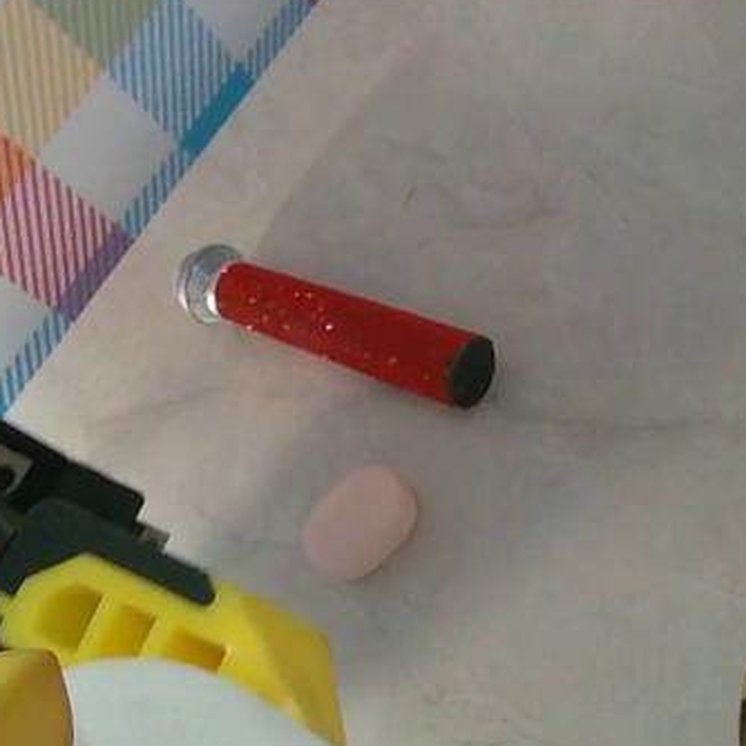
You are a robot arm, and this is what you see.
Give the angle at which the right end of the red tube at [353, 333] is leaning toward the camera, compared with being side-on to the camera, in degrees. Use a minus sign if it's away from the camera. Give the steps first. Ends: right [490, 382]; left [214, 283]
Axis, left to right (right, down, forward): [0.74, 0.29, -0.61]
Result: 41
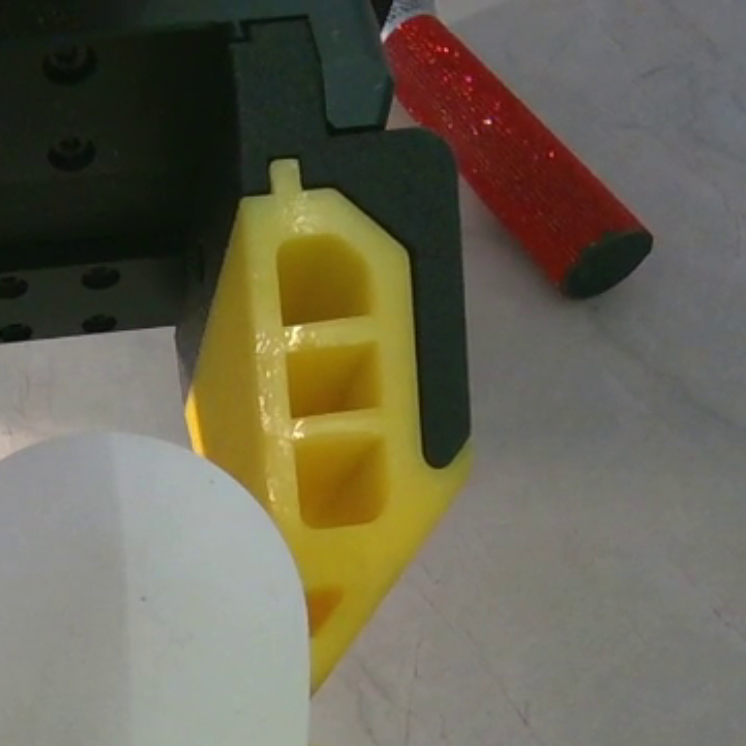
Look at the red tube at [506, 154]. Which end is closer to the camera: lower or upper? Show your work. Ends: upper [392, 30]; lower [620, 280]
Axis, lower to upper (right, down, forward): [-0.45, -0.74, 0.51]
Result: Lower
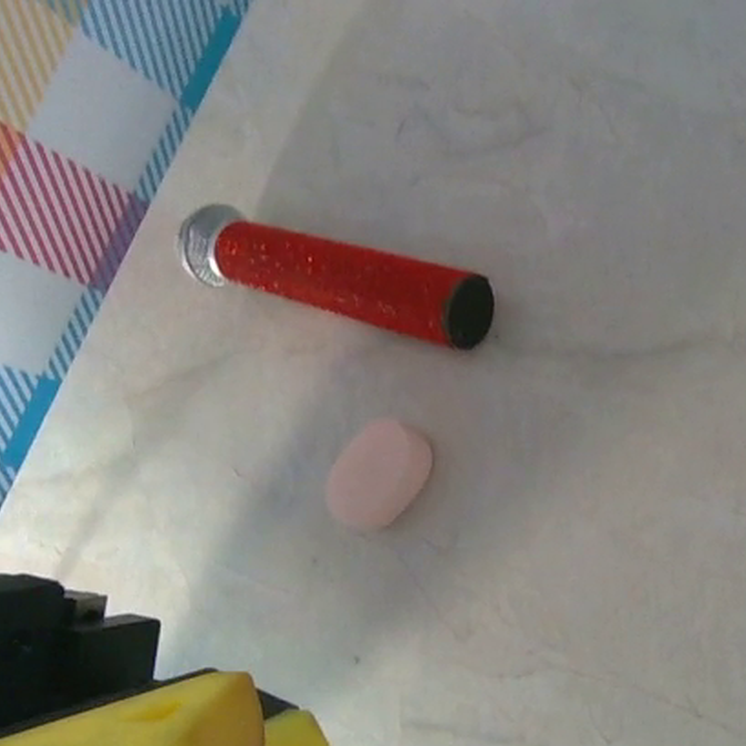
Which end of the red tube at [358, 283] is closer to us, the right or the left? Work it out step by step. Ends: right [491, 321]; left [214, 242]
Axis, left to right (right, down, forward): [0.70, 0.26, -0.67]
Result: Right
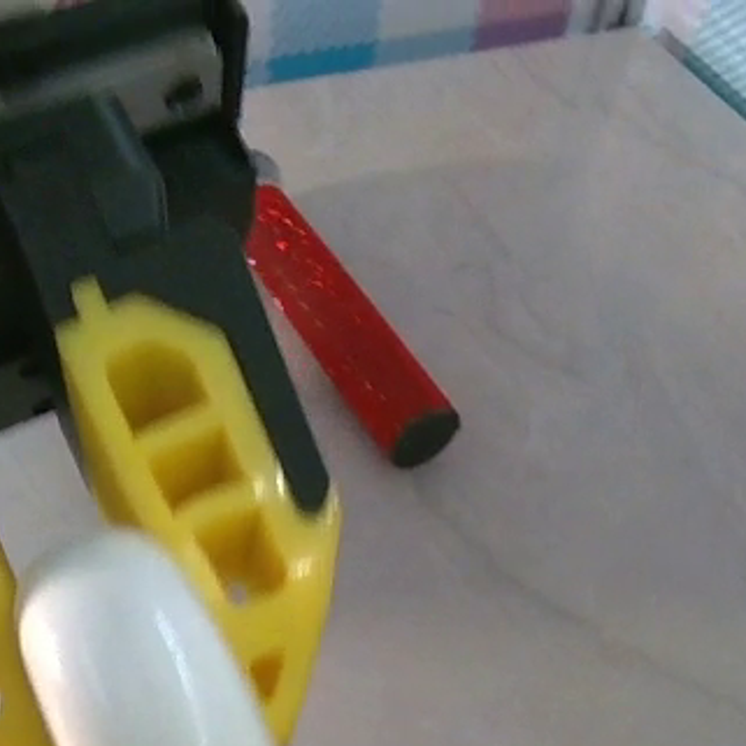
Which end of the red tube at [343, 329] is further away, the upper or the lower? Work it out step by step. Ends: lower [436, 454]; upper [247, 198]
Axis, upper to lower (right, down, forward): [0.50, 0.67, -0.56]
Result: Upper
